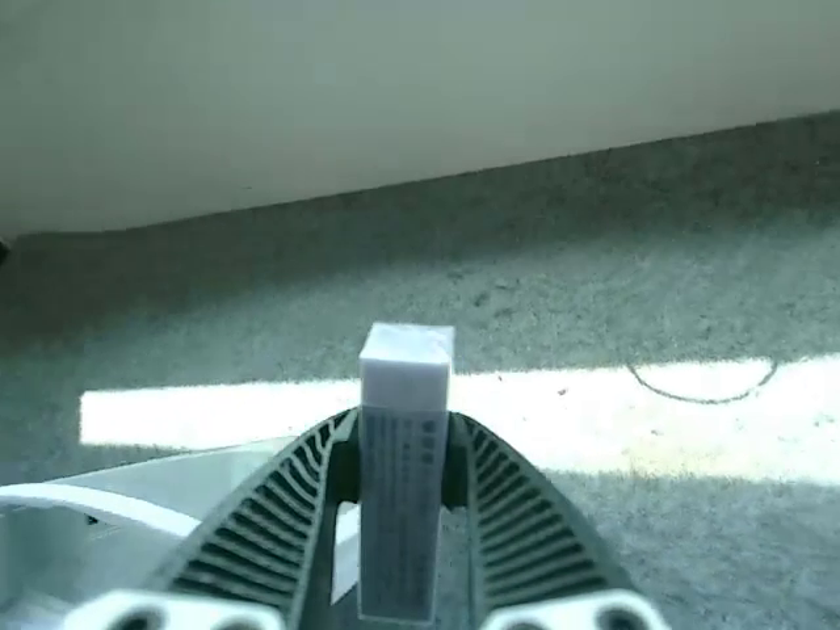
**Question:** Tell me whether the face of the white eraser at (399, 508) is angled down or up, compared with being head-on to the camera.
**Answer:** down

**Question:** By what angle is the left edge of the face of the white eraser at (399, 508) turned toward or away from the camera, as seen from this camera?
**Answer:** away by 7°

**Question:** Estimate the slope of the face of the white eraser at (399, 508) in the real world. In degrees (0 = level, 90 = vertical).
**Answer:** 55°

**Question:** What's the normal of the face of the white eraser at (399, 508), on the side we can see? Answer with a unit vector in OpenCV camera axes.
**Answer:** (-0.08, 0.29, -0.95)

